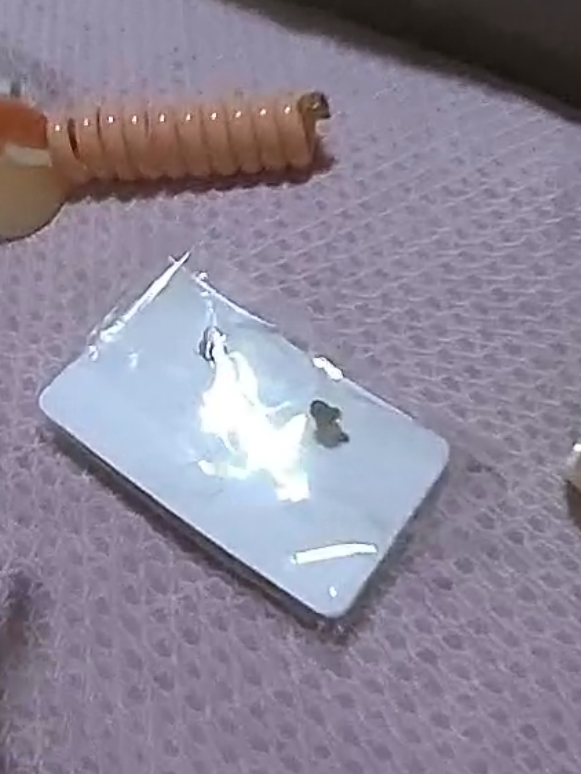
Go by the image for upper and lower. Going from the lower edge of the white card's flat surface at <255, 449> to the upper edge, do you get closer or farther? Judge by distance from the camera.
farther
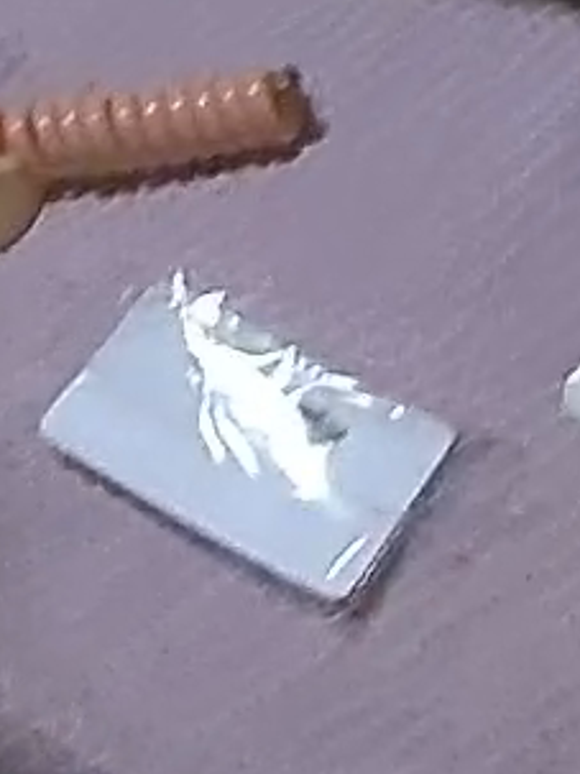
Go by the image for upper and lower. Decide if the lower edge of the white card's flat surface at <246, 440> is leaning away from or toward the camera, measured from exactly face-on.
toward
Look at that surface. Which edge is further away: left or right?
left
